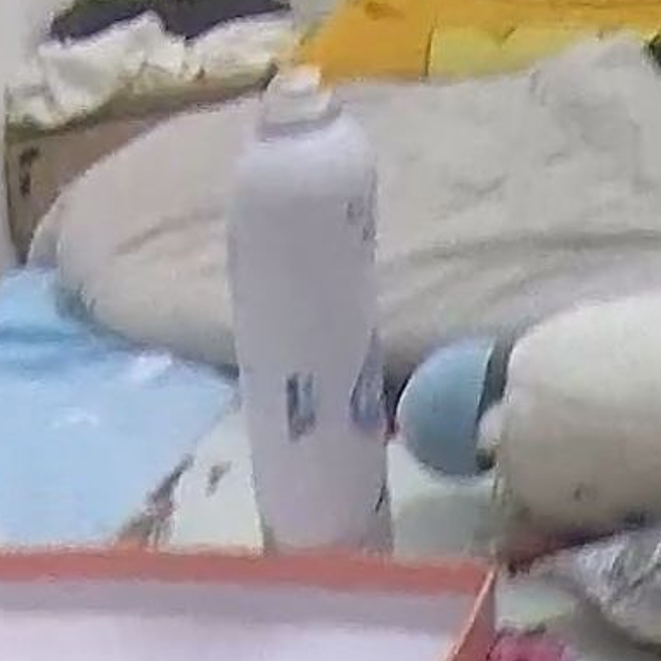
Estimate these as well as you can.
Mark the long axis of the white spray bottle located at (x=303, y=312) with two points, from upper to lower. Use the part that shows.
(x=297, y=67) and (x=328, y=560)
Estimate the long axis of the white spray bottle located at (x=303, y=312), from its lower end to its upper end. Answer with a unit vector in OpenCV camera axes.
(-0.12, -0.95, -0.28)
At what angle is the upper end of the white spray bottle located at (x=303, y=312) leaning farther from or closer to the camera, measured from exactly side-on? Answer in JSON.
{"direction": "closer", "degrees": 16}
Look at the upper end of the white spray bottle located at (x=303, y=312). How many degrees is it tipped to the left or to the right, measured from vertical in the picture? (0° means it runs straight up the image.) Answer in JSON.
{"direction": "left", "degrees": 4}
